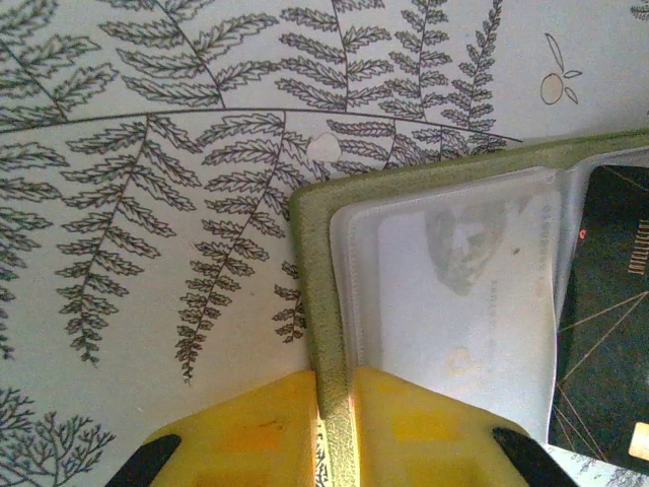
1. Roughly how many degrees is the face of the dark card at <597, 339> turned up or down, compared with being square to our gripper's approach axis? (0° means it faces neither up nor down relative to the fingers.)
Up by 14°
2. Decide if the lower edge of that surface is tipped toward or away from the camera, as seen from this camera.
Away
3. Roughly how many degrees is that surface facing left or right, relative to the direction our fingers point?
Left by 32°
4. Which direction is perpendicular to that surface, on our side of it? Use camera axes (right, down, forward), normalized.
[-0.53, 0.19, -0.83]
